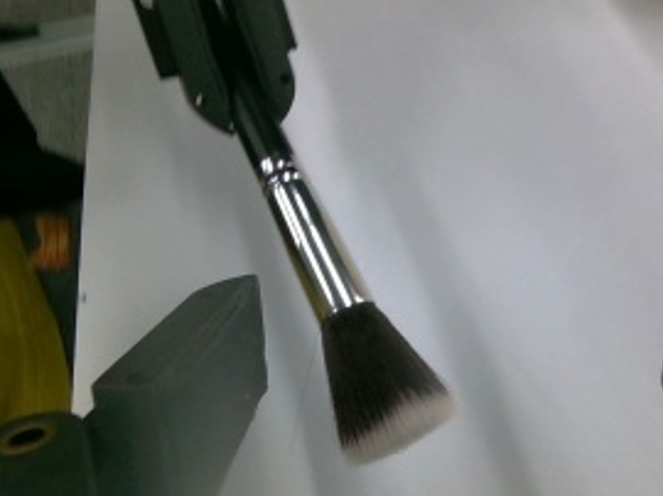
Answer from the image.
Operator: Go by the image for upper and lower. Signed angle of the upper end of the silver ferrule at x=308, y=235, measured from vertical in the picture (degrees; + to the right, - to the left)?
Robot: -27
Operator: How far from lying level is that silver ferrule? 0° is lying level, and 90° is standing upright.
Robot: 3 deg.
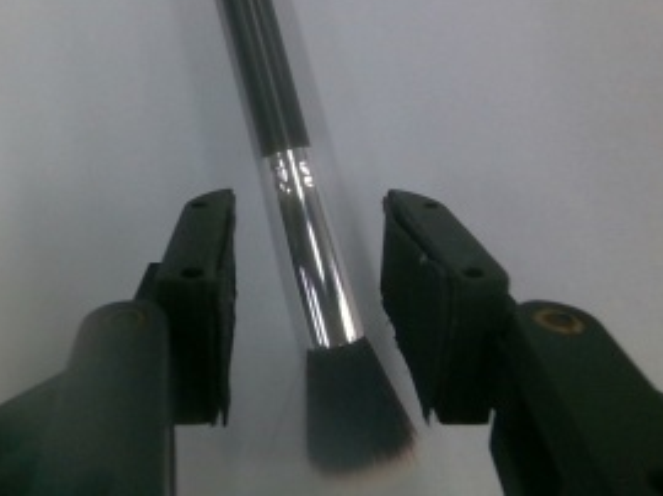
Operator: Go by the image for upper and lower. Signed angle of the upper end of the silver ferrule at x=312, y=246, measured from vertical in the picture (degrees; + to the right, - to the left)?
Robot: -16
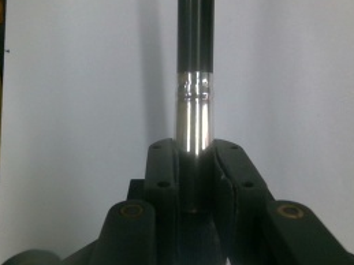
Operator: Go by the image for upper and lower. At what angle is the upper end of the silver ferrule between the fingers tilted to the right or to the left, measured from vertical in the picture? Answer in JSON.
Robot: {"direction": "right", "degrees": 3}
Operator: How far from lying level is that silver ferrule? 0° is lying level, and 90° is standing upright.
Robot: 20 deg.
